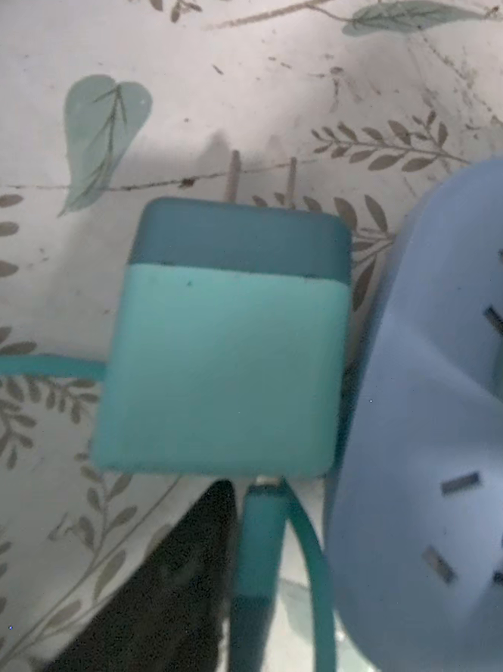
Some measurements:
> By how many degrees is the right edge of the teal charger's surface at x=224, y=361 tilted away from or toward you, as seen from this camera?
Toward by 8 degrees.
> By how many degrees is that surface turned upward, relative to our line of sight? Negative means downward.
-2
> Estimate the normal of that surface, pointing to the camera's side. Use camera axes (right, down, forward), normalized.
(-0.10, 0.00, -1.00)
